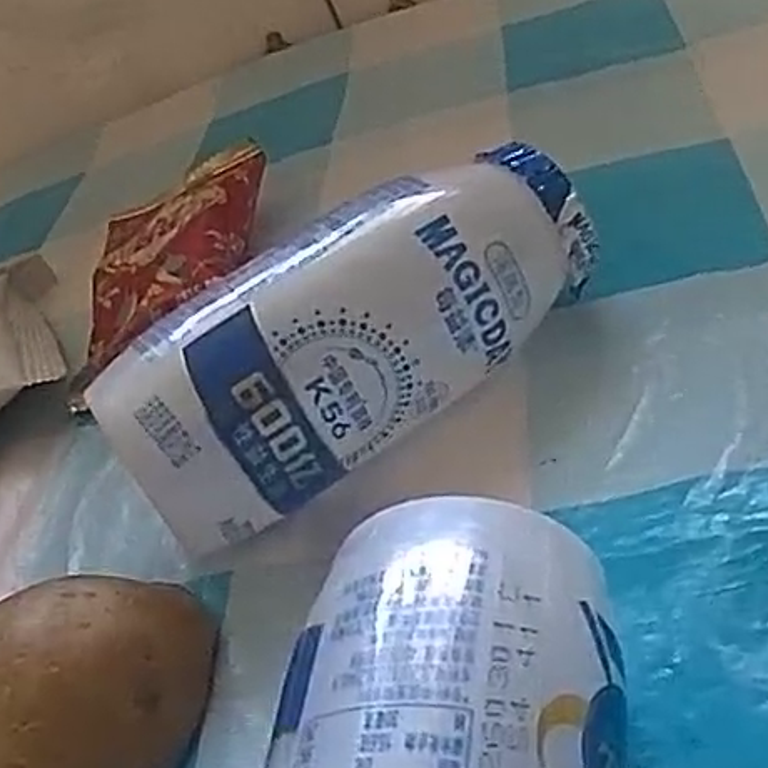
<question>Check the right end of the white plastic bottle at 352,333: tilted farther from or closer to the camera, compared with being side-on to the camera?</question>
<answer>Farther.</answer>
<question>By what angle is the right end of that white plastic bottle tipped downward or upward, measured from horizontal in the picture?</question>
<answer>Up by 34 degrees.</answer>
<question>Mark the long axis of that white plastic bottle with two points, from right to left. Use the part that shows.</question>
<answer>576,190 and 134,484</answer>
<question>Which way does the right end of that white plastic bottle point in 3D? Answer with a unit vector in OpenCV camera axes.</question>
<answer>x=0.80, y=-0.55, z=0.24</answer>
